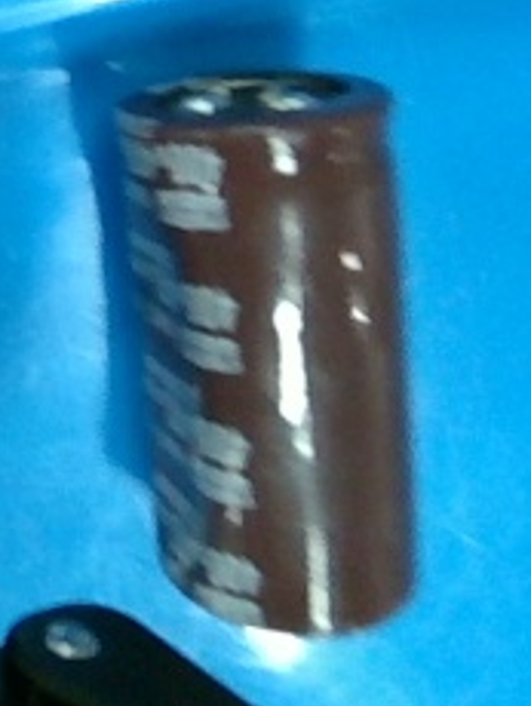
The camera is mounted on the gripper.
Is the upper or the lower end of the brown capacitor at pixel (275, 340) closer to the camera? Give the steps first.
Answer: Ends: upper (255, 72); lower (295, 632)
Axis, lower to upper (right, down, forward): (-0.03, -0.92, -0.40)
Result: upper
